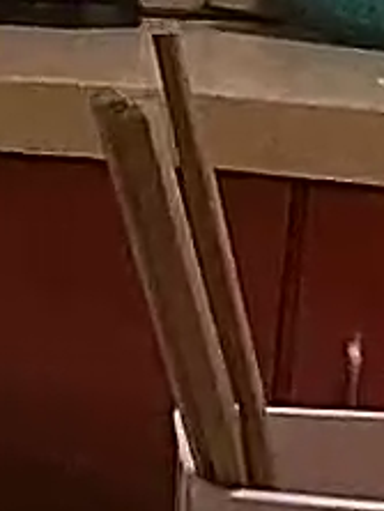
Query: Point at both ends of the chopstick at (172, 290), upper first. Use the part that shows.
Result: (114, 88) and (232, 492)
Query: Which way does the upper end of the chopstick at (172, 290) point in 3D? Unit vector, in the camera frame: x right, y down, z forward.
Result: x=-0.24, y=-0.84, z=-0.49
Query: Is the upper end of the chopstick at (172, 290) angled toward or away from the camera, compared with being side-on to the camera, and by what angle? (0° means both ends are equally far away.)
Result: 31° toward the camera
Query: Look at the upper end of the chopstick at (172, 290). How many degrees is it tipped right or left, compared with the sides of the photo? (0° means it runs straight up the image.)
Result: 16° left
